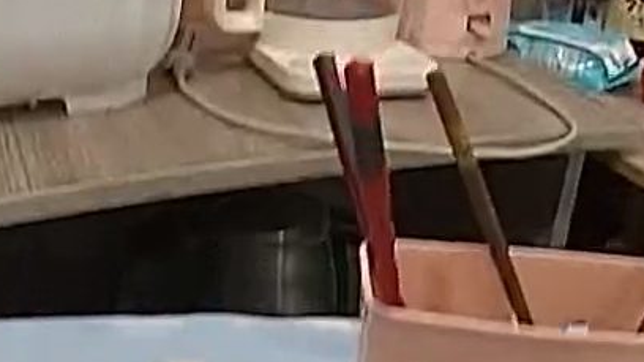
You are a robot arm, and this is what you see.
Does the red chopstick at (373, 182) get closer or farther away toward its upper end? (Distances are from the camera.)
closer
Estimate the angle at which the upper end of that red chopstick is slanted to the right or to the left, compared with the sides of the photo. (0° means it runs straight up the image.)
to the left by 7 deg
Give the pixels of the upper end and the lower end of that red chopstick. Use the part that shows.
(358, 58) and (389, 307)
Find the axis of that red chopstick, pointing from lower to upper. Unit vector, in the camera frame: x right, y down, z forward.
x=-0.14, y=-0.77, z=-0.62
